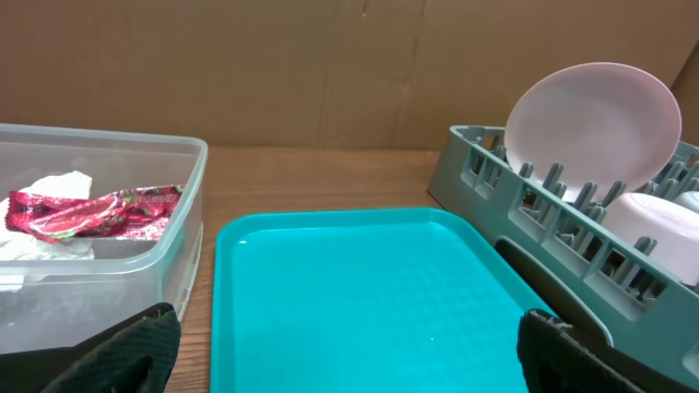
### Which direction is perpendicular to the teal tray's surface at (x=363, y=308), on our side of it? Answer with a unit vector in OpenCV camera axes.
(0.14, -0.86, -0.49)

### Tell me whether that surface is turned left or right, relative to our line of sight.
Right.

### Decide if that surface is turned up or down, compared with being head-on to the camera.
Up.

